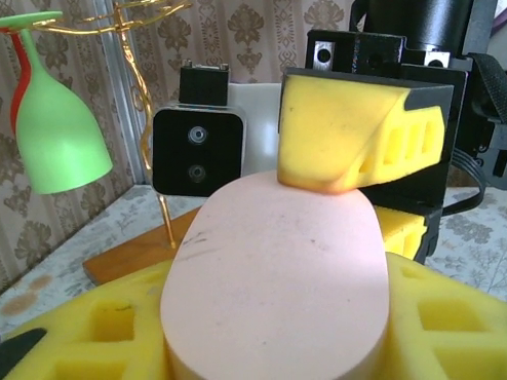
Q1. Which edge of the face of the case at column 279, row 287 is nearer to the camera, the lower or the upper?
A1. Lower

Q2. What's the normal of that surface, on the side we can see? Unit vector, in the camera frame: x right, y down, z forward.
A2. (-0.01, -0.80, -0.60)

